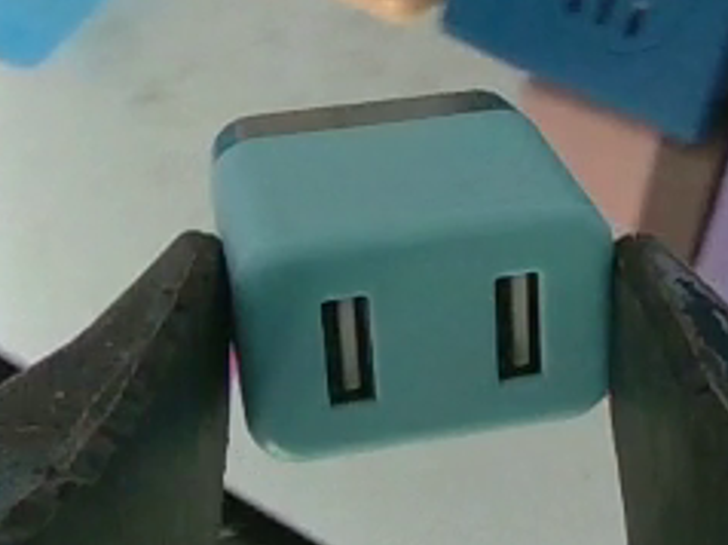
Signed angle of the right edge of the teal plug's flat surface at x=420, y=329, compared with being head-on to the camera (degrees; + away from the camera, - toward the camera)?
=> 7
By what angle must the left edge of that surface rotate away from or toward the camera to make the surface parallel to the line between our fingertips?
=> Turn it 7 degrees away from the camera
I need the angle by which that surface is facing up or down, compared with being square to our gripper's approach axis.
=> 35 degrees up
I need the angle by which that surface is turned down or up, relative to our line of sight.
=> 25 degrees down
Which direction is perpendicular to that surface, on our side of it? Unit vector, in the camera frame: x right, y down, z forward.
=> x=0.07, y=0.38, z=-0.92
